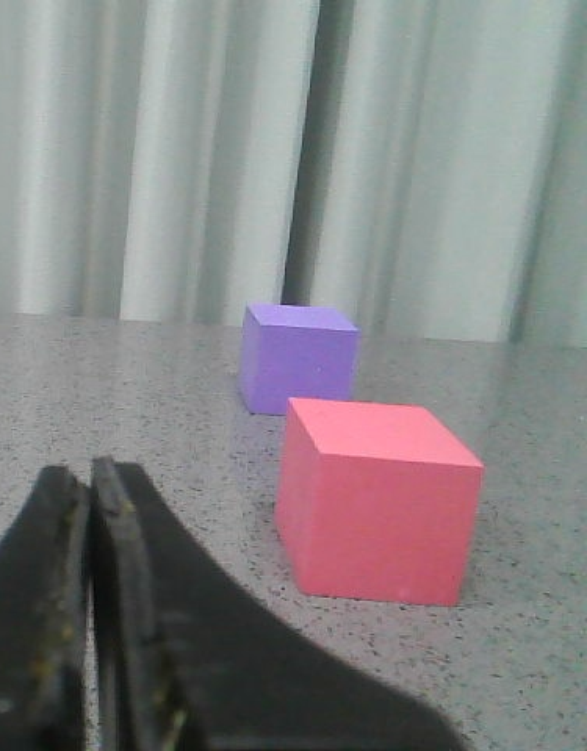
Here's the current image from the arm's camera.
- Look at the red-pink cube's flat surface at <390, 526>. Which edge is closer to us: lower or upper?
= The upper edge
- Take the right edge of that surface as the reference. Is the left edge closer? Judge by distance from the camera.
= Yes
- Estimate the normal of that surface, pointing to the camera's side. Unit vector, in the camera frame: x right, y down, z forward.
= [0.16, 0.32, -0.93]
